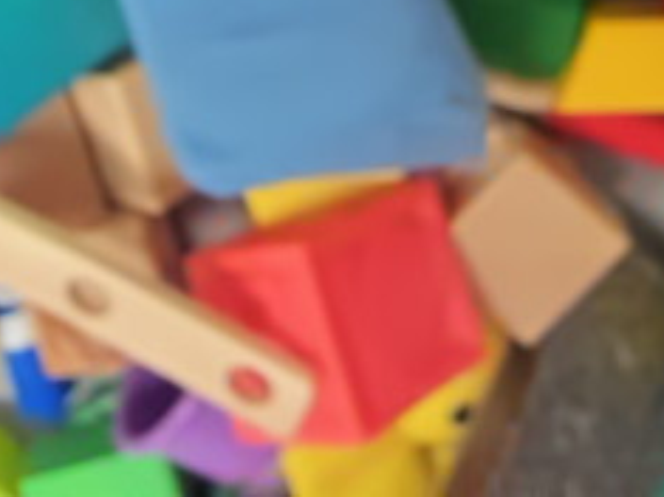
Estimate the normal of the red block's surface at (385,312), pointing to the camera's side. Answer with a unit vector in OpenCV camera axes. [0.62, -0.08, -0.78]
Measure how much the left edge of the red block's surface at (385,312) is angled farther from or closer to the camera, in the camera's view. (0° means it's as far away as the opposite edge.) 40 deg closer to the camera
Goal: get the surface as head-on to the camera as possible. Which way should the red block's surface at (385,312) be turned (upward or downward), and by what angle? Turn it 4 deg downward
